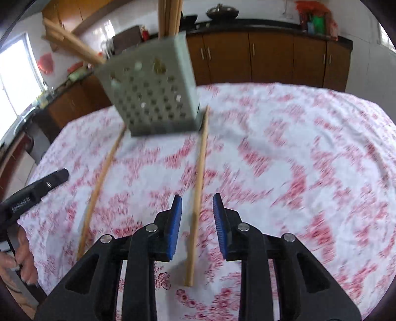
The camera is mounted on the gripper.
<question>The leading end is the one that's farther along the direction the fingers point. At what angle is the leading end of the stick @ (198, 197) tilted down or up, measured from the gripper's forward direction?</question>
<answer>37 degrees up.</answer>
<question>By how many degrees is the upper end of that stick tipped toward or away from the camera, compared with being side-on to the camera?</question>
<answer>36 degrees away.</answer>
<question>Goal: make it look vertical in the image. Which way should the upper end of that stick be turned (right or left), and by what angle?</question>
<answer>Turn it 6 degrees left.</answer>
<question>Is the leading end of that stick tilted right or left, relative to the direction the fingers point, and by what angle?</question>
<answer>7 degrees right.</answer>
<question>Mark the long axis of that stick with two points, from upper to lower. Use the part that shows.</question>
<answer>(207, 106) and (187, 286)</answer>
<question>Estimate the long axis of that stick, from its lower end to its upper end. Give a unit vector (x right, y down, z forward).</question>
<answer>(0.10, -0.78, 0.62)</answer>
